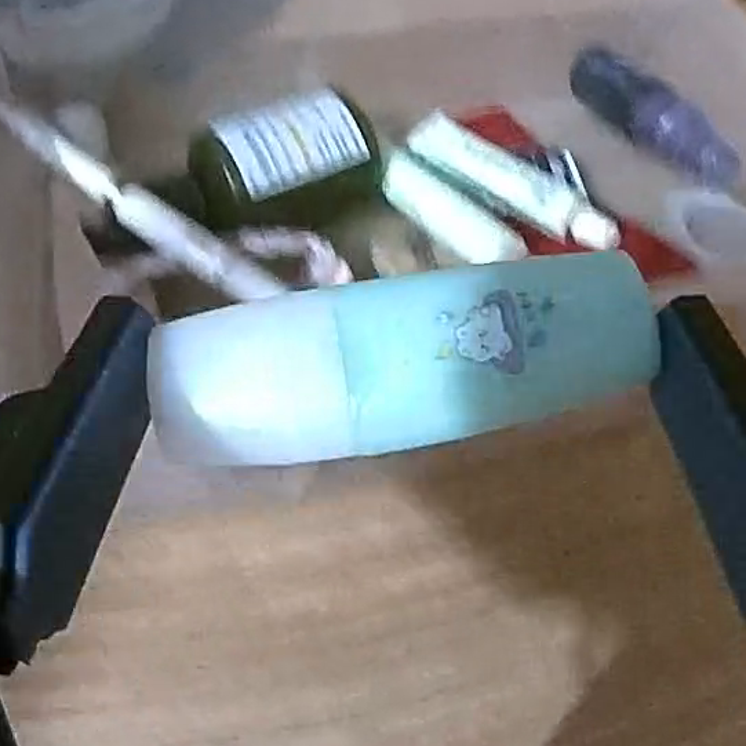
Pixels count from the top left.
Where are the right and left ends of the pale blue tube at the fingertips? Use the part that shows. [653, 309] and [150, 403]
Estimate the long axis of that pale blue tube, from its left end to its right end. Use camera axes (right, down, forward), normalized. x=0.98, y=-0.18, z=0.07
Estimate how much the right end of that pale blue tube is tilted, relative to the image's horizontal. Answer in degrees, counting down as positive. -11
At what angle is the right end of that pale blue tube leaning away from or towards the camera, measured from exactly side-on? away by 7°
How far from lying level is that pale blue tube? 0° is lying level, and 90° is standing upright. 6°
